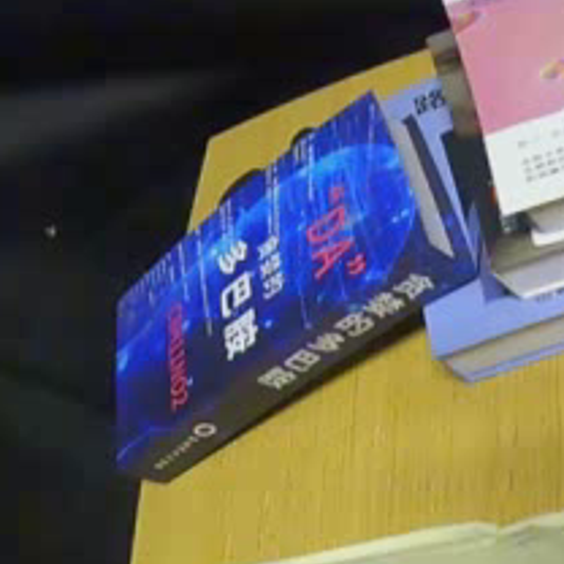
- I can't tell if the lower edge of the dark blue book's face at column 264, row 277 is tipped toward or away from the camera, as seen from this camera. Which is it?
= toward
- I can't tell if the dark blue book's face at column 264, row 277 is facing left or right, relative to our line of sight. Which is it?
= left
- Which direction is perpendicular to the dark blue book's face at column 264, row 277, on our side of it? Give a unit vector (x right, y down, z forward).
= [-0.72, -0.43, -0.54]
